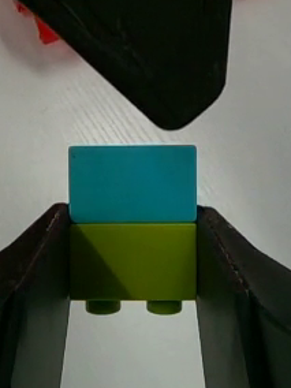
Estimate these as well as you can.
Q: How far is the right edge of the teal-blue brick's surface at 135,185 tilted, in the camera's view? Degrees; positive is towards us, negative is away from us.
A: 0
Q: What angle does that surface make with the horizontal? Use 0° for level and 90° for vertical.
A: 22 degrees
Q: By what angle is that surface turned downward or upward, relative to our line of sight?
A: 1 degree up
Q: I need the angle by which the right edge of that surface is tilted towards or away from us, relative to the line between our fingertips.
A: 1 degree away
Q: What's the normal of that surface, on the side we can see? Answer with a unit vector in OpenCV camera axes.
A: x=0.02, y=-0.01, z=-1.00
